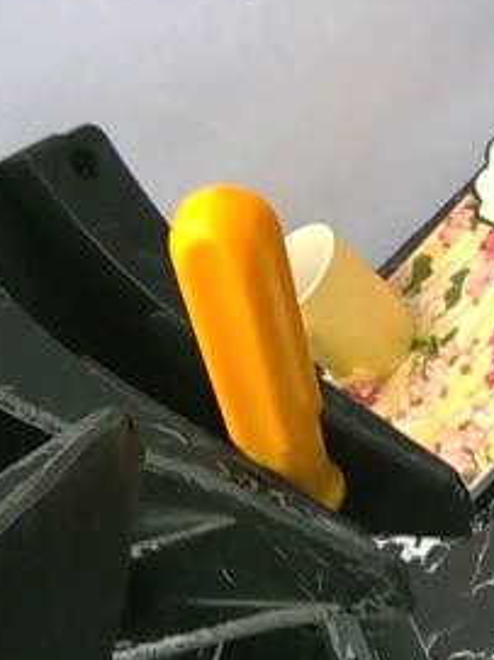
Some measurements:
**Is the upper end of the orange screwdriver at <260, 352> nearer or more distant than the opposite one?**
nearer

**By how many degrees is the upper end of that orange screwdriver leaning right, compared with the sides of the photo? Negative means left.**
-18

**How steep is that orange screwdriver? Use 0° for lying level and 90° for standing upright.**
60 deg

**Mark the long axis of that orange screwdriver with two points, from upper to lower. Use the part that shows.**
<205, 188> and <314, 515>

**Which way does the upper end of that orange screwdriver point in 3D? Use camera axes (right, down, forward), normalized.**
x=-0.24, y=-0.71, z=-0.66

